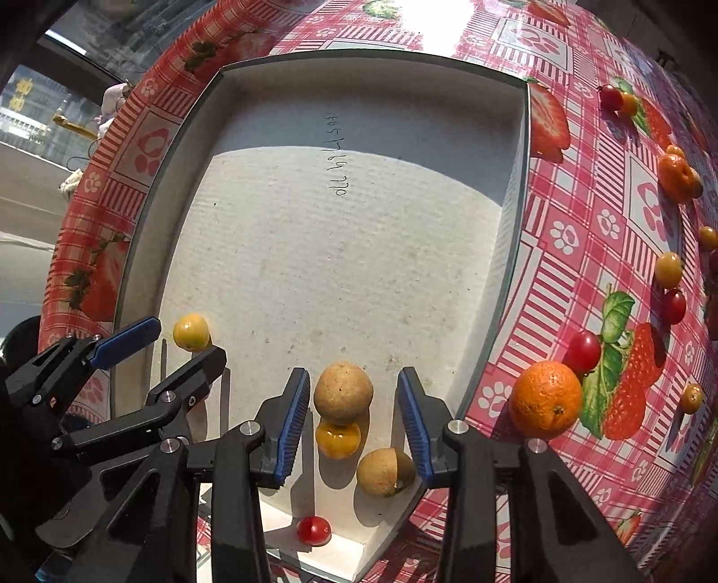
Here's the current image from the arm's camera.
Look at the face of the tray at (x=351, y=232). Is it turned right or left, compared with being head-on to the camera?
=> Left.
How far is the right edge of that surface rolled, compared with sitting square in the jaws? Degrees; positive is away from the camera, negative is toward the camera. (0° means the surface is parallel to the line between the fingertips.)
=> -13
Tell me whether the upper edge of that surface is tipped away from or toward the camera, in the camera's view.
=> Away from the camera.
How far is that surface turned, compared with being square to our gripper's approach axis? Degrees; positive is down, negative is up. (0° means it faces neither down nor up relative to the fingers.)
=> -17
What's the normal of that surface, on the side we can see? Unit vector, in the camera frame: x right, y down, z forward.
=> [-0.20, -0.08, -0.98]
